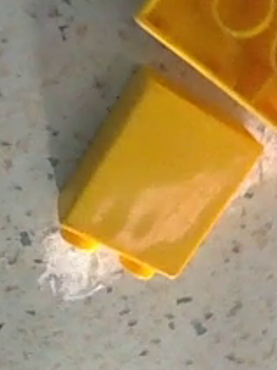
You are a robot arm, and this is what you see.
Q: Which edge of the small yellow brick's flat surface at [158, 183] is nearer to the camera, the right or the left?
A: The left edge.
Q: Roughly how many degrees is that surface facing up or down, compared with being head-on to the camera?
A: 22 degrees down.
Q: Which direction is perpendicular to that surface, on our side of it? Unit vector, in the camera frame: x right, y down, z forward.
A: (0.12, 0.37, -0.92)
